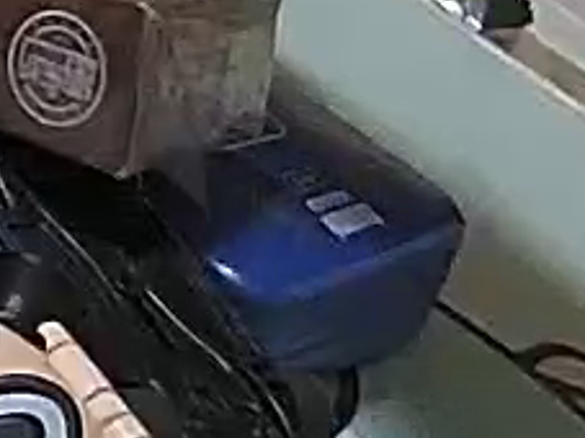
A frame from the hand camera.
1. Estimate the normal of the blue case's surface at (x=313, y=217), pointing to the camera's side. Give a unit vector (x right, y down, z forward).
[0.47, -0.77, -0.44]
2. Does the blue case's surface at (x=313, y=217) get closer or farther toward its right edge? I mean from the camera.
farther
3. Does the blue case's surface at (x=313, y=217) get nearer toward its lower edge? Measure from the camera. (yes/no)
yes
